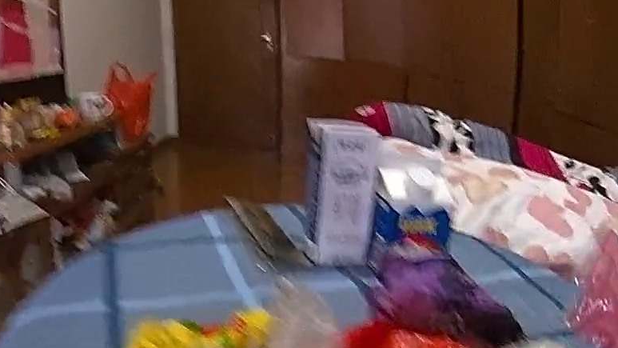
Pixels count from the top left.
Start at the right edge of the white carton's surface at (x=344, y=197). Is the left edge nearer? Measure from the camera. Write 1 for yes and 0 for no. 1
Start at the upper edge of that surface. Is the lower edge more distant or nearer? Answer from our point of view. More distant
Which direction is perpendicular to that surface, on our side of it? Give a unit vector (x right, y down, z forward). (0.33, 0.25, -0.91)
